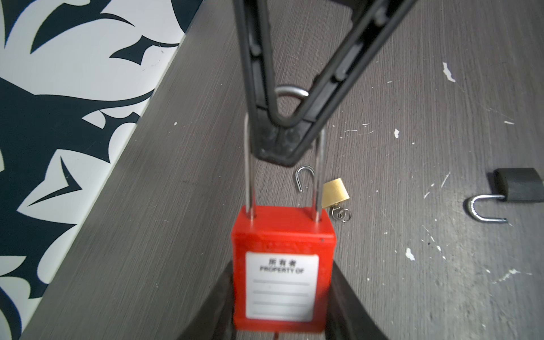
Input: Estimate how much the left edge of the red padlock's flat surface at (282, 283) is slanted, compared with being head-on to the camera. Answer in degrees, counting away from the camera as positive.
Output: 3
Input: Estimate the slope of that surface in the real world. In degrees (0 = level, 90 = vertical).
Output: 36°
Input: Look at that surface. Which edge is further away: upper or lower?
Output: lower
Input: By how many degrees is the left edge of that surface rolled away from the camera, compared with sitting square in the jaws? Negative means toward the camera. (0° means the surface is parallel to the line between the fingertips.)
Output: 4
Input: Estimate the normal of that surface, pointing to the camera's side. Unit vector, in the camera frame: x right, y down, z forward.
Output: (-0.09, 0.21, -0.97)
